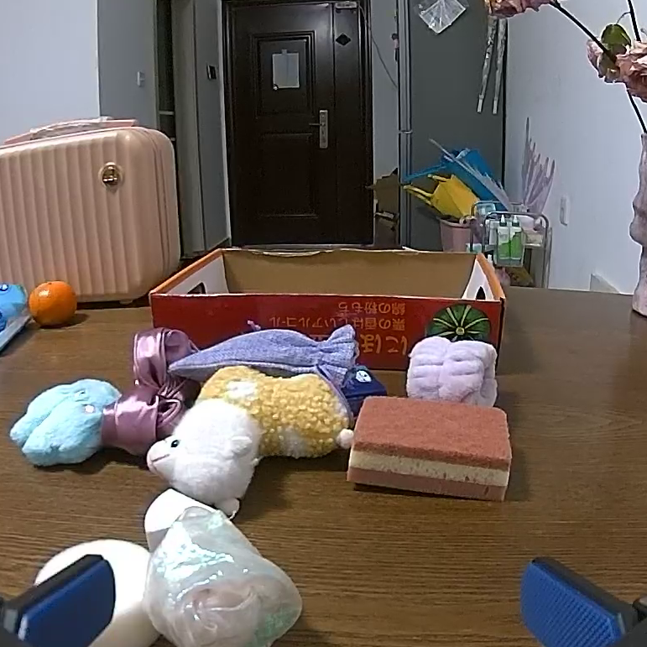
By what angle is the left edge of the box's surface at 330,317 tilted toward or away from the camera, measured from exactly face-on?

8° away

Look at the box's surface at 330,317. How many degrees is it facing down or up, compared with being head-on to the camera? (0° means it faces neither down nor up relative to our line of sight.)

19° down

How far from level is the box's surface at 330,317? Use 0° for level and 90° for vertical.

88°

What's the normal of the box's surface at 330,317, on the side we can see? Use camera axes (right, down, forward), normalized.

x=-0.14, y=0.33, z=-0.93

